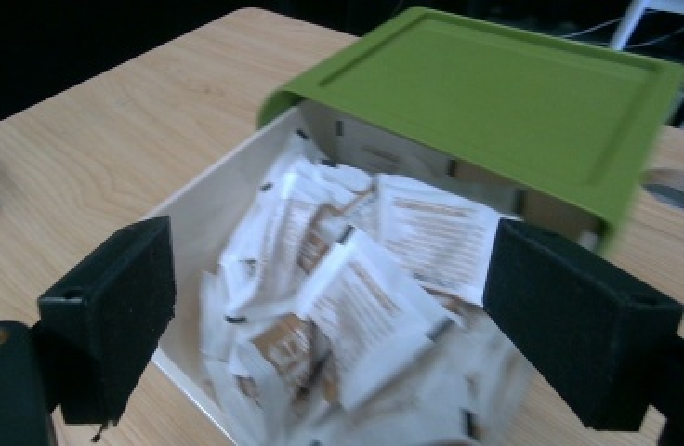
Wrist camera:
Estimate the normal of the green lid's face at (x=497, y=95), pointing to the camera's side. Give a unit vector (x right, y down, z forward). (0.05, -0.68, -0.73)
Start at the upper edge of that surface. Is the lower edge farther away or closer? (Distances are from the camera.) closer
